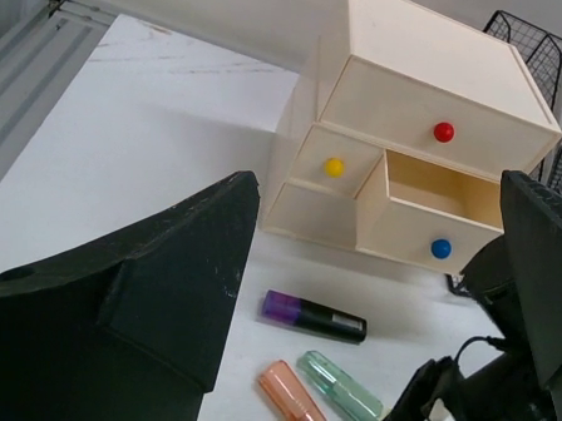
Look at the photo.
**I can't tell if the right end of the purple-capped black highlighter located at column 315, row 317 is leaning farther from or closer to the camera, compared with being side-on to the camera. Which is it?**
Farther.

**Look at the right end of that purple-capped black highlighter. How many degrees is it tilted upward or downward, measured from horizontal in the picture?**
Down by 16°.

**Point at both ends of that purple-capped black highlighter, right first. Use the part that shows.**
column 366, row 332 and column 263, row 302

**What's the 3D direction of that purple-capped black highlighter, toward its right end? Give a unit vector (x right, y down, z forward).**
[0.93, 0.34, 0.16]

